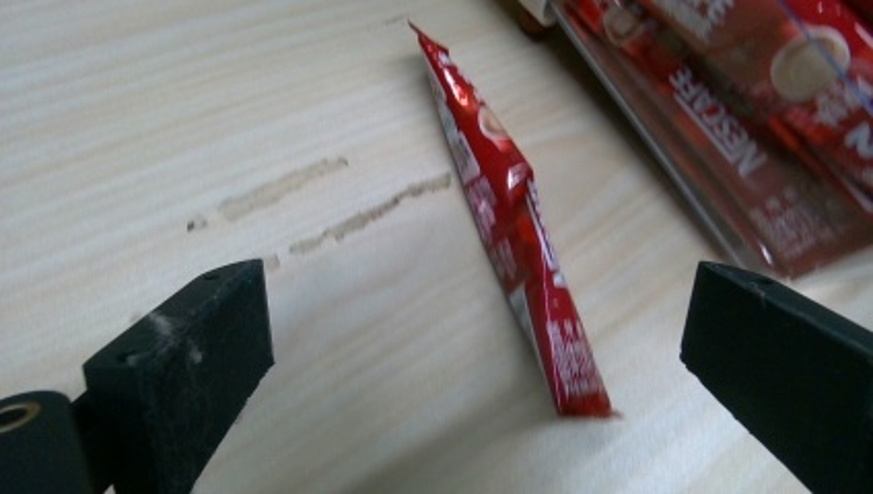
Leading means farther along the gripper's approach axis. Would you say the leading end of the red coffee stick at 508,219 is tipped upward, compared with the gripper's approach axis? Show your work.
Ends: upper 428,17; lower 588,421
Axis, lower to upper (right, down, forward): (-0.28, -0.88, 0.38)
Fingers: (0.00, -0.30, 0.95)
Result: yes
